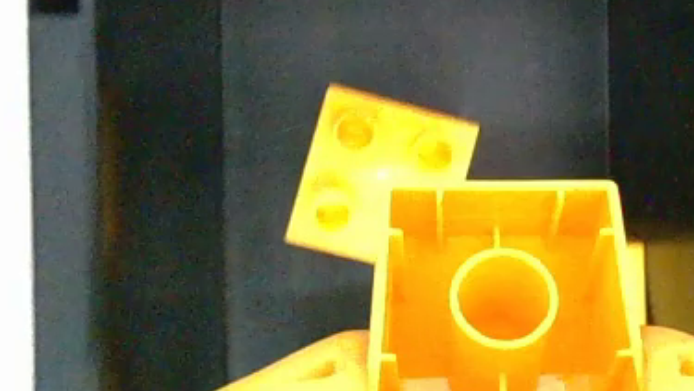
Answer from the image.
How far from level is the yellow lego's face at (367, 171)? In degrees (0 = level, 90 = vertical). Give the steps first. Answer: Normal (right, down, forward): x=-0.03, y=0.11, z=-0.99
Up: x=-0.06, y=0.10, z=-0.99
Result: 2°.
